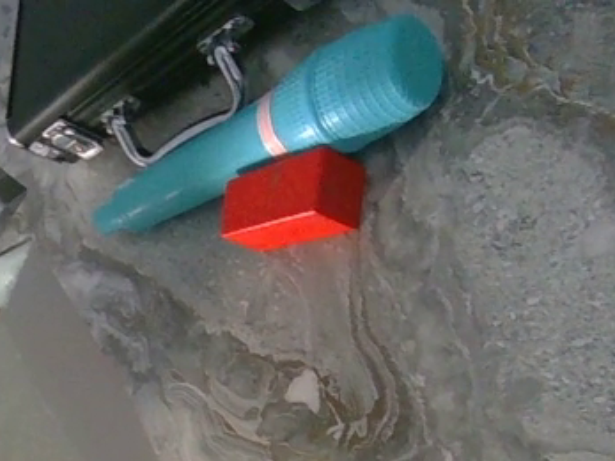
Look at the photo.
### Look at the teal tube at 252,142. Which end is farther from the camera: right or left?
Left

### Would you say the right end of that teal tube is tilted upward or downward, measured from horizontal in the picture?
Up

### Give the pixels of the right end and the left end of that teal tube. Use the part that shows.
437,42 and 96,226

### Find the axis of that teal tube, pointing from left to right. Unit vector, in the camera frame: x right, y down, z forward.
[0.70, -0.22, -0.68]

